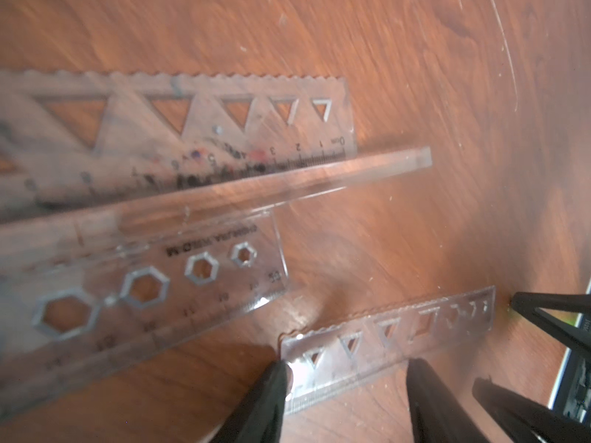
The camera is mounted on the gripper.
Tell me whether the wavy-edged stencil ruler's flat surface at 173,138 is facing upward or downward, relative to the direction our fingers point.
up

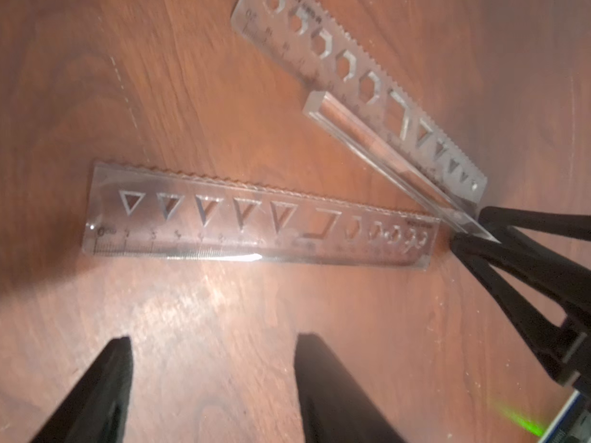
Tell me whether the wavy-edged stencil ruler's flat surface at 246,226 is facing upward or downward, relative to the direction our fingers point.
up

